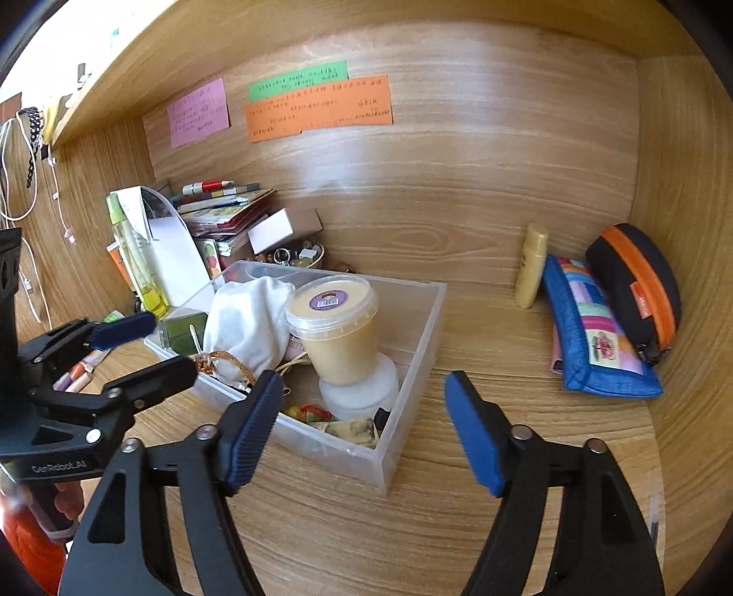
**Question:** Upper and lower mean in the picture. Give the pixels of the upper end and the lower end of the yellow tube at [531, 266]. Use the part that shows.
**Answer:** [539, 223] and [522, 309]

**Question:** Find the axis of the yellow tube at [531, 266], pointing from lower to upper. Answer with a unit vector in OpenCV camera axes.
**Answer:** [-0.11, -0.81, -0.58]

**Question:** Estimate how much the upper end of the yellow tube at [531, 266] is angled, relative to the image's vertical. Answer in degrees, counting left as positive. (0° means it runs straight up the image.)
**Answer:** -11

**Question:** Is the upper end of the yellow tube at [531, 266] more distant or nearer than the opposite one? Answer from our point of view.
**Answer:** nearer

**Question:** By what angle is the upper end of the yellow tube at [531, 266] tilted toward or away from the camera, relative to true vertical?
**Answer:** toward the camera by 1°

